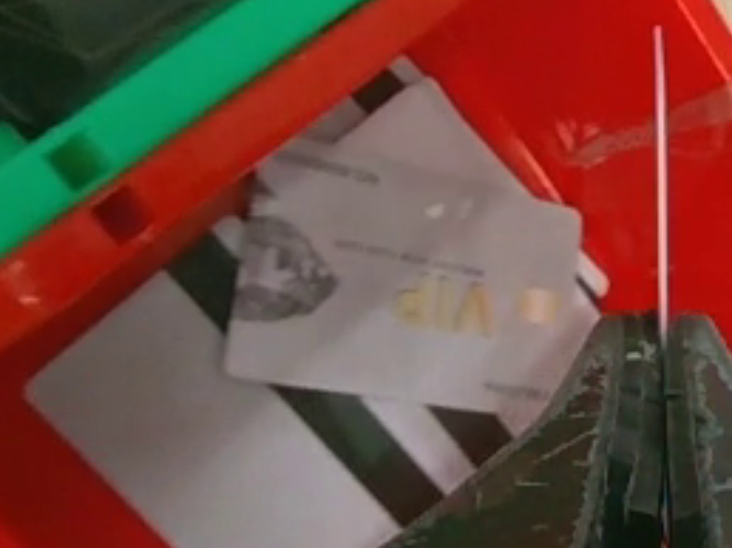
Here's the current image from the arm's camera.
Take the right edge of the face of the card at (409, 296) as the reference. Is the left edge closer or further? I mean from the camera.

Closer.

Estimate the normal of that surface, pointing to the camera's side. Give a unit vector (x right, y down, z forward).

[0.44, -0.09, -0.89]

